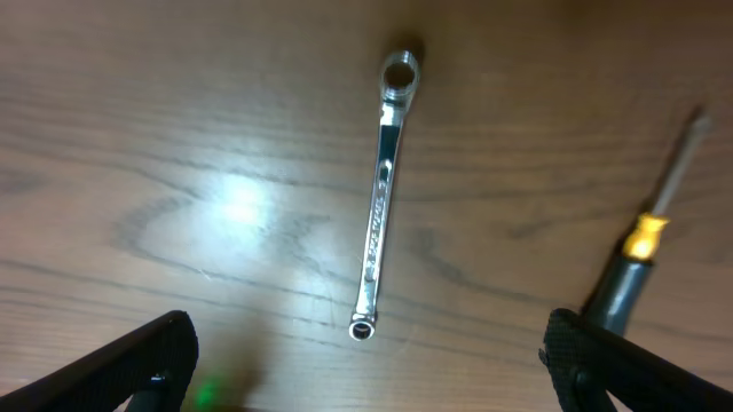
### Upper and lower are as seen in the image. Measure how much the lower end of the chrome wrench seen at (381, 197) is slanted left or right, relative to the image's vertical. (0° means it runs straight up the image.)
8° left

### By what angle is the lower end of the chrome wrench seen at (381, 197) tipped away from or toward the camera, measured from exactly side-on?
30° away from the camera

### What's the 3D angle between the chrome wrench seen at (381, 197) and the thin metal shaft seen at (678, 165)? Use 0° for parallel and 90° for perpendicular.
4°

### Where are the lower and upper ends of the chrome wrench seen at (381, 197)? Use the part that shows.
(361, 341) and (401, 51)

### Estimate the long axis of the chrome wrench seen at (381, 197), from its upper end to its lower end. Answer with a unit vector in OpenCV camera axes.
x=-0.11, y=0.88, z=0.45

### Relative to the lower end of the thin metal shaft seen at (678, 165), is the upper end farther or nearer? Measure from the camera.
nearer

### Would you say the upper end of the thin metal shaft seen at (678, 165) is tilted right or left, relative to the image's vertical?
right

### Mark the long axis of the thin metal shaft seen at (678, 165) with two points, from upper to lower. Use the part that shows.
(704, 111) and (655, 215)

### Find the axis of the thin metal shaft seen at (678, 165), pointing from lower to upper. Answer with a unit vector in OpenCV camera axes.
x=0.12, y=-0.91, z=-0.40

